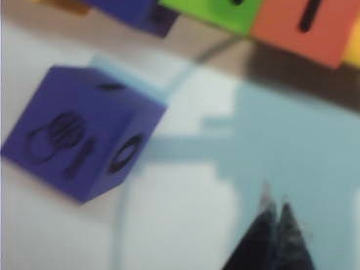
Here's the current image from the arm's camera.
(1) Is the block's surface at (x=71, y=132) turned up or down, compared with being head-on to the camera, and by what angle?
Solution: 6° down
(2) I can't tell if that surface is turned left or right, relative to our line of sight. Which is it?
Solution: left
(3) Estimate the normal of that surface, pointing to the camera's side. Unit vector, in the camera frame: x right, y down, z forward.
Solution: [-0.23, 0.12, -0.97]
